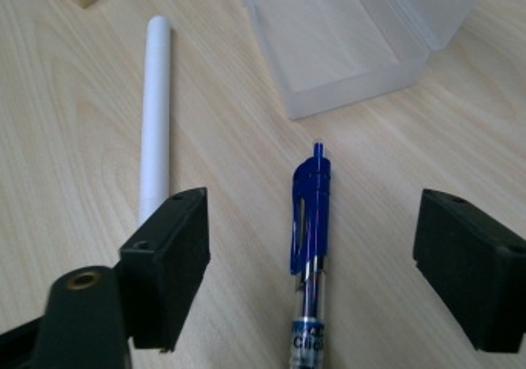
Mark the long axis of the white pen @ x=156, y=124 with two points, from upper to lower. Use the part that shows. x=159, y=15 and x=153, y=225
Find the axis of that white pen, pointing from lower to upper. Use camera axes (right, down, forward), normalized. (-0.12, -0.89, 0.43)
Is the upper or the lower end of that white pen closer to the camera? the lower end
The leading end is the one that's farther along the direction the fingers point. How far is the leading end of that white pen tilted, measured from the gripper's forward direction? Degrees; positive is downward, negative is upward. -47
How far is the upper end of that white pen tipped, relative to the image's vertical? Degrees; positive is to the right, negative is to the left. 1
